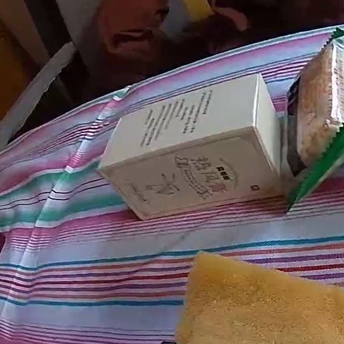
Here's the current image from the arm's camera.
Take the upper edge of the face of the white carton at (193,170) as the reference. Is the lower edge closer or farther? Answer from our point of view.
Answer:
Farther
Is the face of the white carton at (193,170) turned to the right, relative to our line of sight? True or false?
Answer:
False
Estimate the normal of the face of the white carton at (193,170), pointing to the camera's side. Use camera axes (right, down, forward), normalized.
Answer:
x=-0.20, y=0.73, z=-0.66
